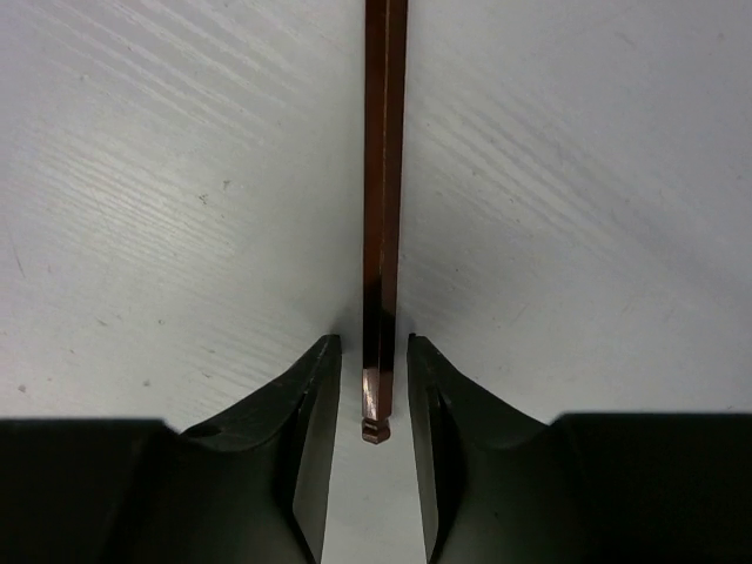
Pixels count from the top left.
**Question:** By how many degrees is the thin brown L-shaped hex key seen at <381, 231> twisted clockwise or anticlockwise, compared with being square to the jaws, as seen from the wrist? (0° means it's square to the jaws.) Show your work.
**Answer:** Ends: upper <386, 0>; lower <376, 443>
Axis, lower to upper (right, down, forward): [0.02, -0.90, -0.43]
Fingers: [0.00, -0.76, 0.65]
Result: clockwise by 2 degrees

